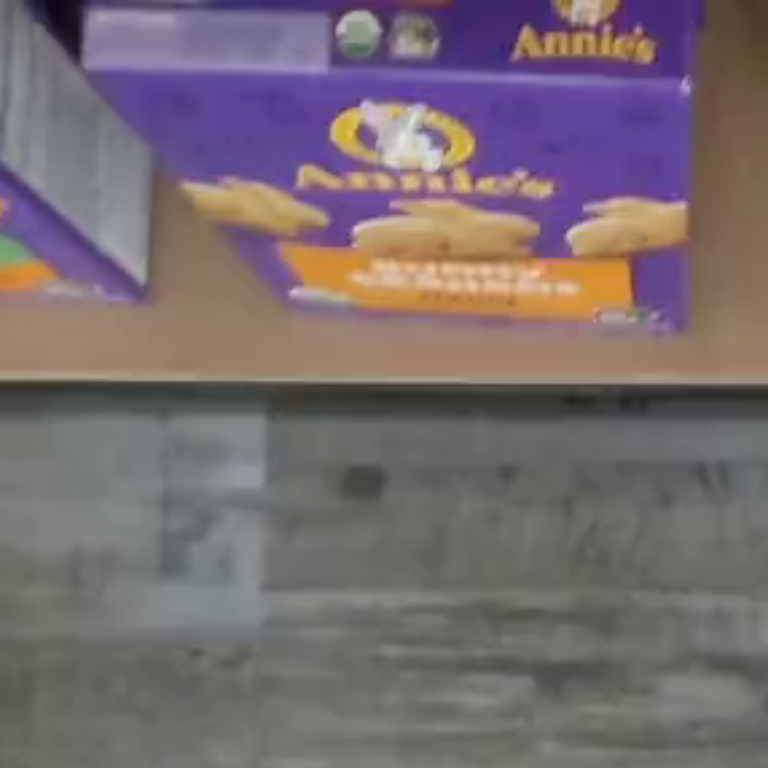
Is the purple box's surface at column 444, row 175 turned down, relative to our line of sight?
yes
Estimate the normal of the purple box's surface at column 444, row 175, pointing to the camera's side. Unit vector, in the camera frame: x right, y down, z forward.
(-0.07, 0.97, -0.24)
